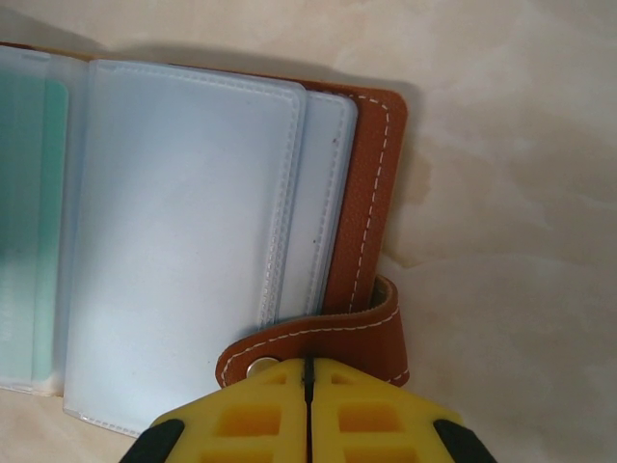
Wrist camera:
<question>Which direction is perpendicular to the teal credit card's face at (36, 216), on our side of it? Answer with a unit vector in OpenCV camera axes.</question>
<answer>x=-0.11, y=0.17, z=-0.98</answer>
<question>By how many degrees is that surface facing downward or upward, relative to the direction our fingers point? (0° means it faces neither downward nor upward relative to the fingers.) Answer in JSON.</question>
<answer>{"direction": "up", "degrees": 15}</answer>
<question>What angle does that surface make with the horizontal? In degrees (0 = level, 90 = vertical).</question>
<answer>9 degrees</answer>
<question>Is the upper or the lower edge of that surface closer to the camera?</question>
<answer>upper</answer>
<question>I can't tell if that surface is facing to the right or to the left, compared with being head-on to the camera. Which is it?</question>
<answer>left</answer>
